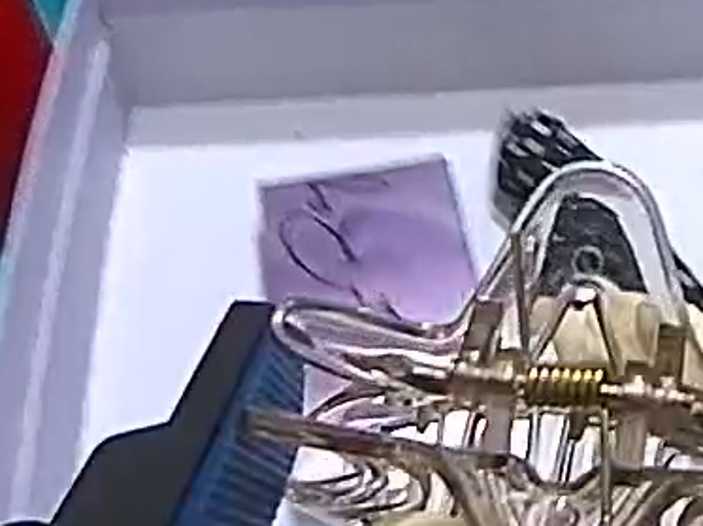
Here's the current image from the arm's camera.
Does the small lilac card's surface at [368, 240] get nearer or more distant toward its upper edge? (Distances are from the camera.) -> More distant.
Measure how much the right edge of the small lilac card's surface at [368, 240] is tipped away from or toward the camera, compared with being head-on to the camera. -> Toward the camera by 6°.
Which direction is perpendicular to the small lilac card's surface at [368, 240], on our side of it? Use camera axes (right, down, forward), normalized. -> [-0.10, -0.59, -0.80]
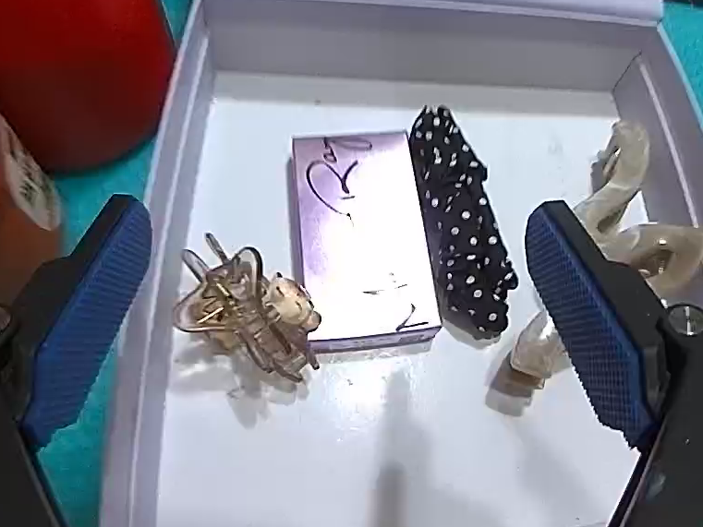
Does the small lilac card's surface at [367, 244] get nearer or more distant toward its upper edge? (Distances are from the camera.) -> More distant.
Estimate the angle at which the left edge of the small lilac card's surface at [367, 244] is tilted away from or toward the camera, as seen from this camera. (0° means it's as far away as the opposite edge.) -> Toward the camera by 7°.
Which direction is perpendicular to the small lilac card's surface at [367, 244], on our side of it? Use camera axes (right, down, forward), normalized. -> [0.09, -0.31, -0.95]
